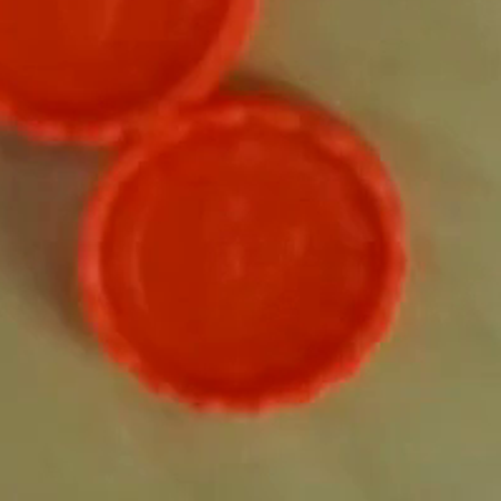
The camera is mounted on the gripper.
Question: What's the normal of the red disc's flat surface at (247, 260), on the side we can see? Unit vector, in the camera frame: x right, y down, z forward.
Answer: (-0.03, 0.36, -0.93)

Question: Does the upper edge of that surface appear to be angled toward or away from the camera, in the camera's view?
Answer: toward

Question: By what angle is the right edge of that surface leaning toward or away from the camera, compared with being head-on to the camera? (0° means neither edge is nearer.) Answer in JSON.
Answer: {"direction": "toward", "degrees": 2}

